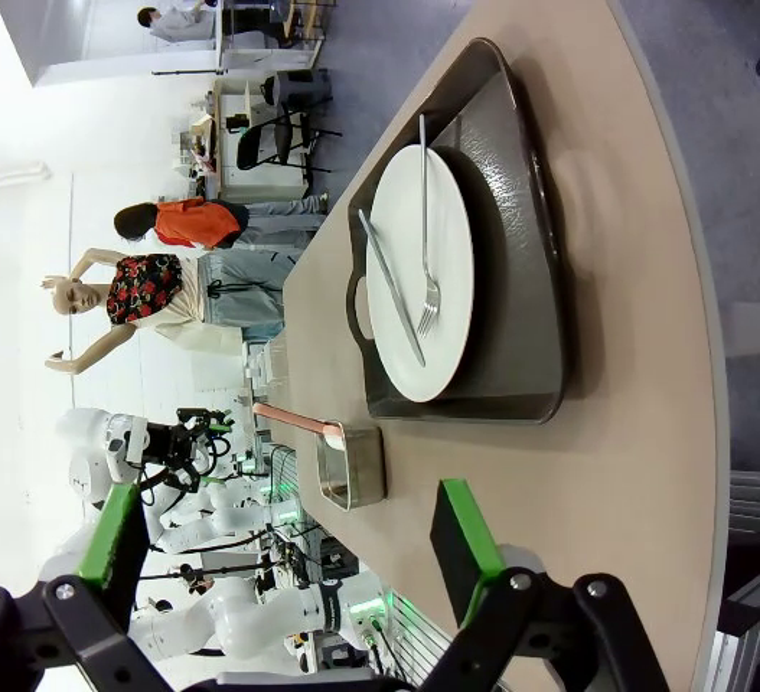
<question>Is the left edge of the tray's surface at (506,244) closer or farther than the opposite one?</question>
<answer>farther</answer>
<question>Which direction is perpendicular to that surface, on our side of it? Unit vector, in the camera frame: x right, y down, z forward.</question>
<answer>x=-0.91, y=0.05, z=-0.42</answer>
